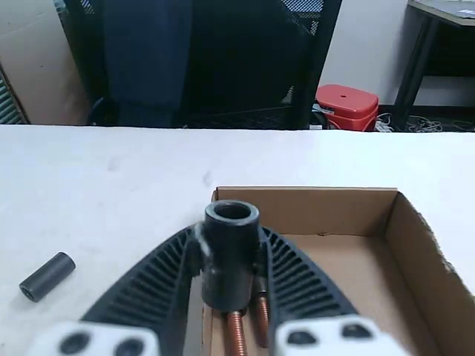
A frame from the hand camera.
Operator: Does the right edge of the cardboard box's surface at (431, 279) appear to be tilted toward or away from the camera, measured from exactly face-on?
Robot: Toward the camera.
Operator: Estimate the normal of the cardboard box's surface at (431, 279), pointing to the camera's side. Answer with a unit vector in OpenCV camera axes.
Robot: (-0.99, -0.07, -0.07)
